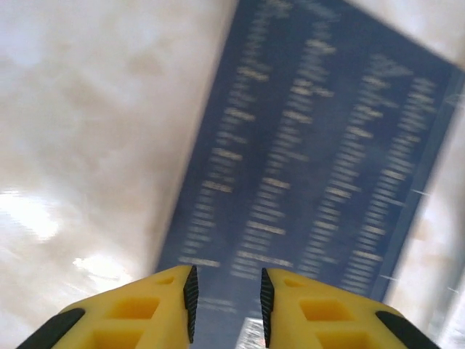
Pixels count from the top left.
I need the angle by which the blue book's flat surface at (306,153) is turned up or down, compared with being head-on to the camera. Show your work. Normal (right, down, forward): (0.29, 0.14, -0.95)
Result: 5° down
